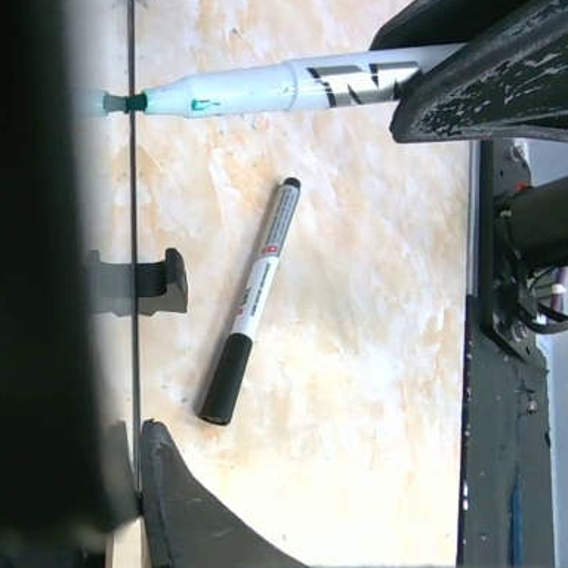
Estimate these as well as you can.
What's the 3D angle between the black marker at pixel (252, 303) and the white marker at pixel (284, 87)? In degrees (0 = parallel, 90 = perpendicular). 58°.
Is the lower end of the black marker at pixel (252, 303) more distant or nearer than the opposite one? Nearer.
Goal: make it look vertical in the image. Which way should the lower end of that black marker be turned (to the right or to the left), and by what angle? Turn it 18° right.
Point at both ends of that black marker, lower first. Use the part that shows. (212, 423) and (294, 177)
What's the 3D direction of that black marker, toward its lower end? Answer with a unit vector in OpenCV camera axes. x=-0.22, y=0.74, z=-0.64
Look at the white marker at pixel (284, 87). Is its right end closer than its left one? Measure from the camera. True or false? False.
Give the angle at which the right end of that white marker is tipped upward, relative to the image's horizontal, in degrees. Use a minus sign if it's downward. 7
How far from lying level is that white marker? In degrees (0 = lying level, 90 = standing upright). 33°.
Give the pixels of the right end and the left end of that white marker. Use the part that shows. (462, 67) and (126, 106)
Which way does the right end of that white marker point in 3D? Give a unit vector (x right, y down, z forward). x=0.92, y=-0.14, z=0.37
